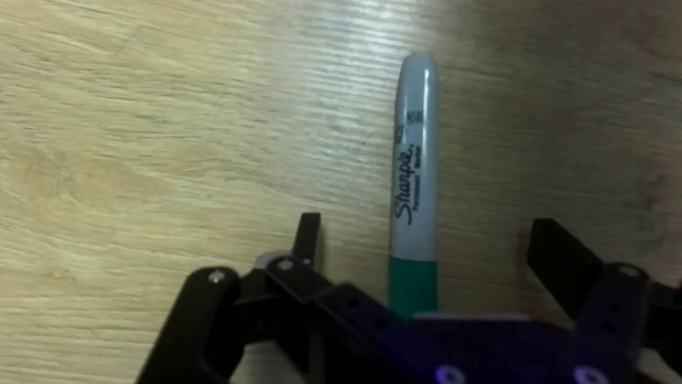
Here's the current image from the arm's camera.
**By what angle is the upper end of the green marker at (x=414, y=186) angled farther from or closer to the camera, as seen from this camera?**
Farther by 2°.

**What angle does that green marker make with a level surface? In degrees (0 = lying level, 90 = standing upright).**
1°.

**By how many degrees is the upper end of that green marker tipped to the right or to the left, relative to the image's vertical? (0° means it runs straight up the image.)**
Right by 3°.

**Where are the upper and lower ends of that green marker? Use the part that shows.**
(x=420, y=53) and (x=408, y=318)

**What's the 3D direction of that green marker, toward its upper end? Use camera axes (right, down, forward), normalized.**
x=0.05, y=-1.00, z=0.01

